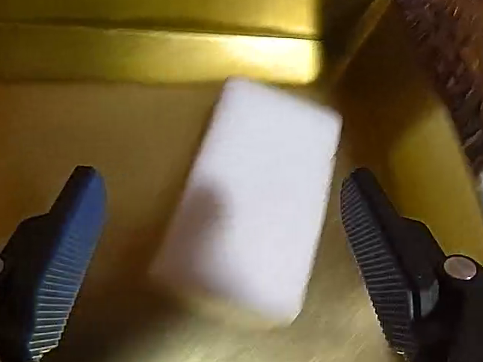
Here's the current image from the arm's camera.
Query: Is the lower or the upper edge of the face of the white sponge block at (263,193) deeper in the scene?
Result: The upper edge.
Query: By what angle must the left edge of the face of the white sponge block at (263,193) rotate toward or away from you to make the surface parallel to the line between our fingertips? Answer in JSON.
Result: {"turn": "away", "degrees": 14}
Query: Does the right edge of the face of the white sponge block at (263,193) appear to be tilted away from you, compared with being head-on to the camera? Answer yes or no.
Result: Yes.
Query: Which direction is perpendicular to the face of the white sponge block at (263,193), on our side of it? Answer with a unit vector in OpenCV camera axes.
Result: x=0.30, y=-0.32, z=-0.90
